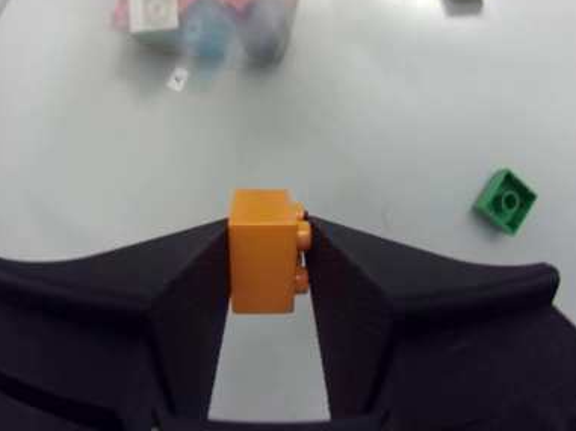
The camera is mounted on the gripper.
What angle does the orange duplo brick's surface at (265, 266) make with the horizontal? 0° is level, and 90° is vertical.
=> 23°
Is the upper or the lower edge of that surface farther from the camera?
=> lower
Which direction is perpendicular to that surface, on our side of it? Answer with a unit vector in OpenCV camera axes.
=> (0.04, 0.37, -0.93)
